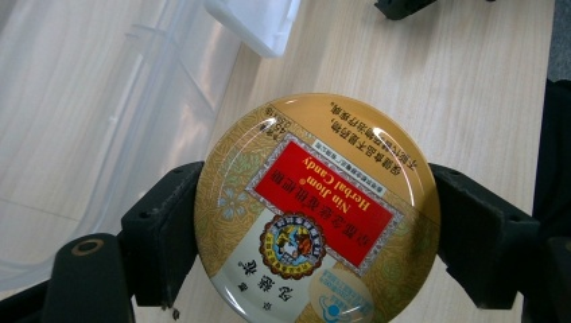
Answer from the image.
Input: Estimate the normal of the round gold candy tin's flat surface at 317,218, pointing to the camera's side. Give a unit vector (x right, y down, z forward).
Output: x=0.00, y=-0.07, z=-1.00
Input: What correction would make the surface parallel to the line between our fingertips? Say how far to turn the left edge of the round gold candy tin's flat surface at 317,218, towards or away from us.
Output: 0 degrees.
